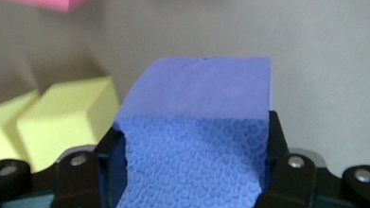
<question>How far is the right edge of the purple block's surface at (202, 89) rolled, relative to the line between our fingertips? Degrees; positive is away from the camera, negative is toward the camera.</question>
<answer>-1</answer>
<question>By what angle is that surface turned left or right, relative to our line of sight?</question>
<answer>left by 6 degrees</answer>
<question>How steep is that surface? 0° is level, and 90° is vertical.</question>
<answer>88 degrees</answer>
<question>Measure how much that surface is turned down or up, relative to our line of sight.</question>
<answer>up by 63 degrees</answer>
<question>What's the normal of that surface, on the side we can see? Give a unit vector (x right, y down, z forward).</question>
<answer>(-0.07, -0.87, -0.49)</answer>
